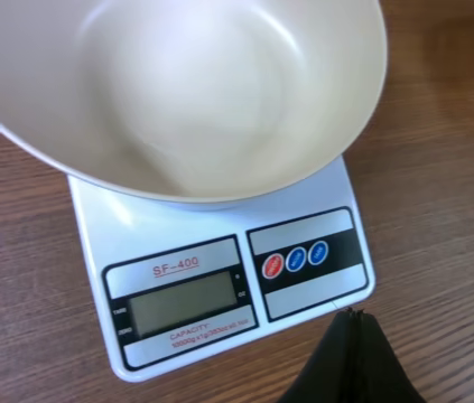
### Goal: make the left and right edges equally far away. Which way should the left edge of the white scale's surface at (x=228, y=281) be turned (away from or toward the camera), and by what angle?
Turn it 4 deg away from the camera.

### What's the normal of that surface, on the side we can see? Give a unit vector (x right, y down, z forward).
(0.08, -0.12, -0.99)

